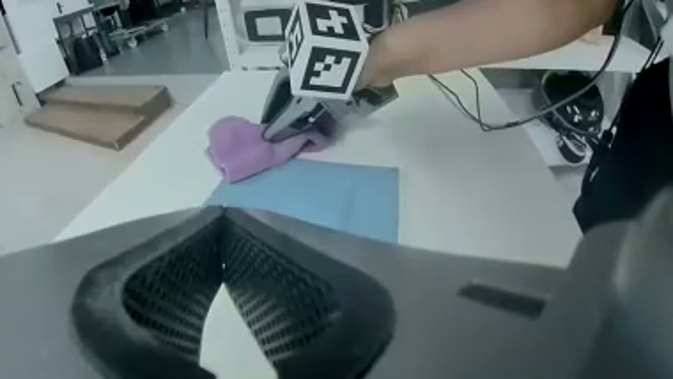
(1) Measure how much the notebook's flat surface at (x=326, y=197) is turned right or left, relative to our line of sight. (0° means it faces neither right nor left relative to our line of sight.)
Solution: right by 3 degrees
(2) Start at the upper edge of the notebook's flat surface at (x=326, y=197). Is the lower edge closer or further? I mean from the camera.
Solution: closer
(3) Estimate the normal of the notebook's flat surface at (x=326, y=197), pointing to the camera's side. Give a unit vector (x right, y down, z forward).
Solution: x=0.06, y=-0.66, z=-0.75
